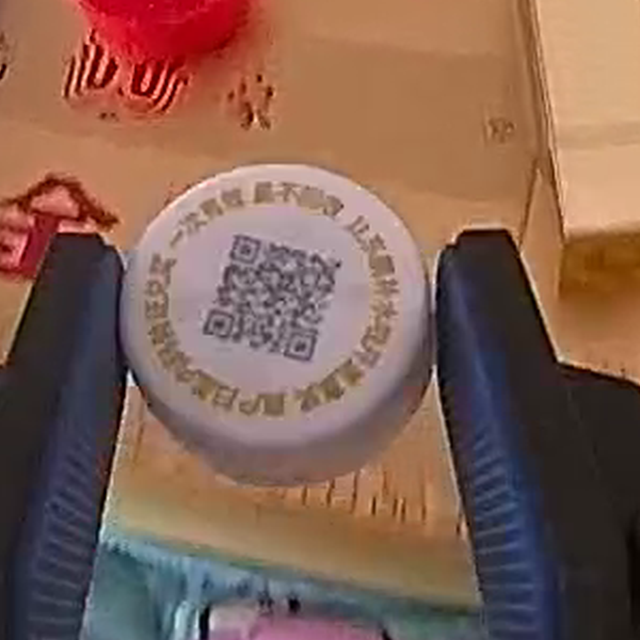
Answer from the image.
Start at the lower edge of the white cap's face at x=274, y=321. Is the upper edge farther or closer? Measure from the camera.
Farther

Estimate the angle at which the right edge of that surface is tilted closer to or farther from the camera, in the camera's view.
Closer by 7°

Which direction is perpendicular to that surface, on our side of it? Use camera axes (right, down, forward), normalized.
[-0.08, -0.31, -0.95]

